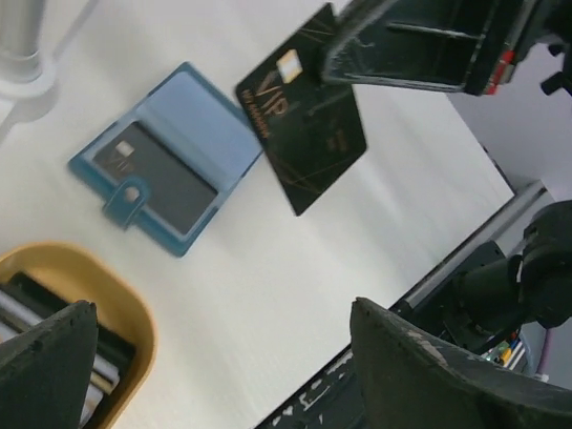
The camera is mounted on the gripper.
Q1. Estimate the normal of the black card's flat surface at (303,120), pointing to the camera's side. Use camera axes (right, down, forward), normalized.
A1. (0.61, 0.42, -0.67)

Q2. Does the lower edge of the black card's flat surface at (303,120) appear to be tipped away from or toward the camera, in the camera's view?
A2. away from the camera

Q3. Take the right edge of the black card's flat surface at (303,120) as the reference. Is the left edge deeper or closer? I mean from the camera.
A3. closer

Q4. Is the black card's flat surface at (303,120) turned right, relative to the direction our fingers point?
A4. yes

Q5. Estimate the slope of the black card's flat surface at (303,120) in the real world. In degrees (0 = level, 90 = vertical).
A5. 50°

